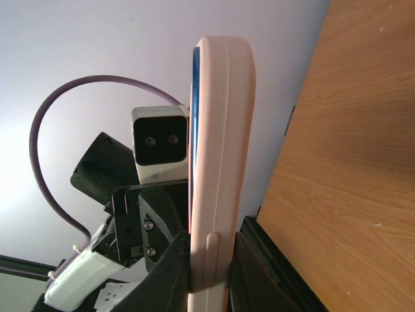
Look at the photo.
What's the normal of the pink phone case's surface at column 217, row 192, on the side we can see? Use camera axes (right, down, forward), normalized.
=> (0.10, 0.31, -0.95)
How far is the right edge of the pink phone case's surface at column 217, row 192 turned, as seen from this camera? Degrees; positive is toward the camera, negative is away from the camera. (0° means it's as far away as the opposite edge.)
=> -9
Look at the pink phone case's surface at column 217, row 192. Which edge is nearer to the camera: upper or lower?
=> The upper edge
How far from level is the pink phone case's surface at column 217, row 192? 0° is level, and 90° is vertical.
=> 87 deg
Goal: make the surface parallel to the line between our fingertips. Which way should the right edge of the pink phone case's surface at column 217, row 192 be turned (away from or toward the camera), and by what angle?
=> Turn it 7 deg toward the camera
